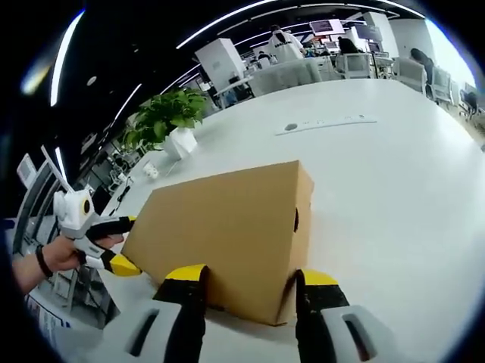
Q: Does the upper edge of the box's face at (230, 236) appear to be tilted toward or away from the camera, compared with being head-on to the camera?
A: away
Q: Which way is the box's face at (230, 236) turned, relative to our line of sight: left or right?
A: left
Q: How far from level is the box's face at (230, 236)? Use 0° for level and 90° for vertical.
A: 2°
